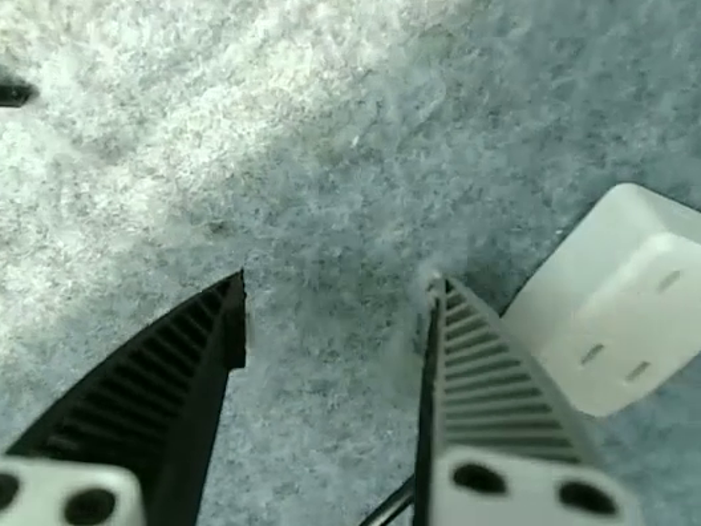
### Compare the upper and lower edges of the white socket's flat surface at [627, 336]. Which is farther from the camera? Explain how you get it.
Normal (right, down, forward): (-0.05, 0.60, -0.80)
Result: lower

